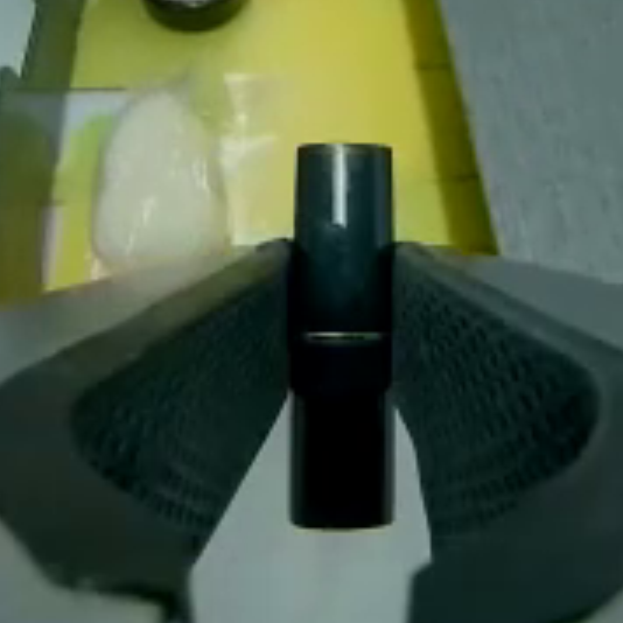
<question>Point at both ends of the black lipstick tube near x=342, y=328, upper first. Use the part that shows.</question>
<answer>x=343, y=144 and x=341, y=530</answer>
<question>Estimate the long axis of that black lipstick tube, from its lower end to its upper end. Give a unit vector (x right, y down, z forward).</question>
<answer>x=0.01, y=-0.97, z=-0.24</answer>
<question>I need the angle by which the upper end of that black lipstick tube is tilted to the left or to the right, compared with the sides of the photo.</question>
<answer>0°</answer>
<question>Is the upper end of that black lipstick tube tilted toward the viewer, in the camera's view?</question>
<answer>yes</answer>
